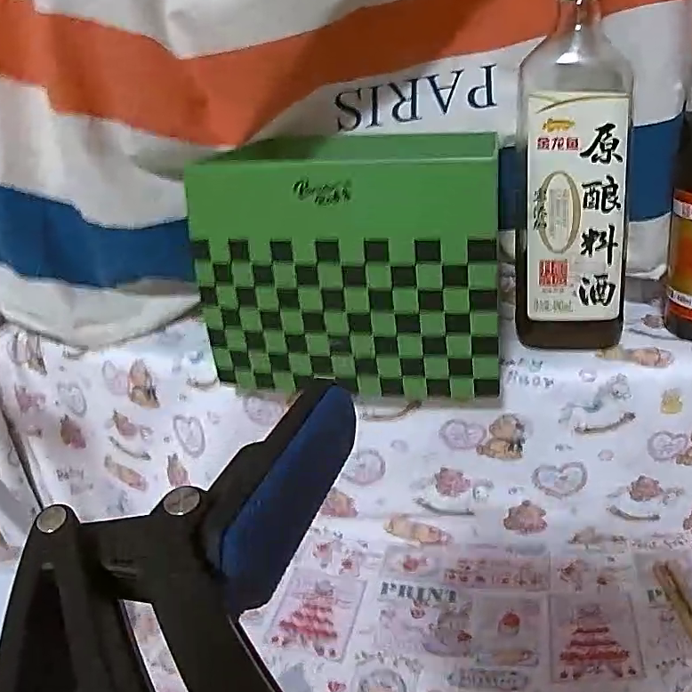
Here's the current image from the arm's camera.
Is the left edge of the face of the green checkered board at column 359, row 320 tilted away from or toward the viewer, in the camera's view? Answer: away from the viewer
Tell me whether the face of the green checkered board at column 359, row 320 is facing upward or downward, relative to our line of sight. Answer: downward
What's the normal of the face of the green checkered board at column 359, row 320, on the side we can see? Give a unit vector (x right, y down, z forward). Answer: (-0.25, 0.47, -0.85)
